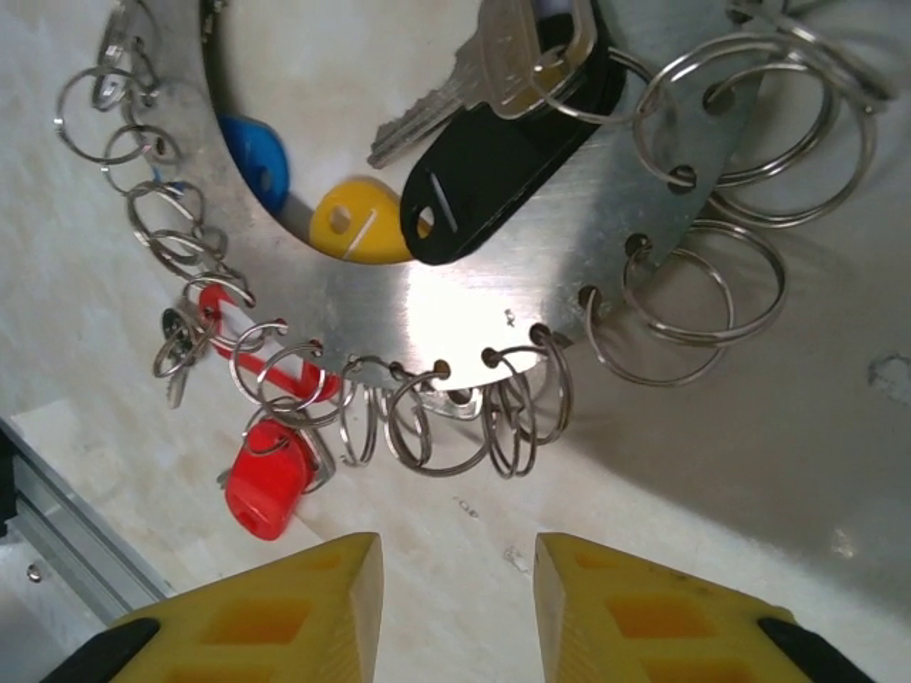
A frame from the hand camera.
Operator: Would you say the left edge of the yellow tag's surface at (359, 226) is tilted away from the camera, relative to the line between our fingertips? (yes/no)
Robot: Yes.
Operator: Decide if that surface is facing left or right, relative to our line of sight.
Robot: Left.
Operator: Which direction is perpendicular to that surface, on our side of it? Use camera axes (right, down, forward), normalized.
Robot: [-0.46, 0.16, -0.87]
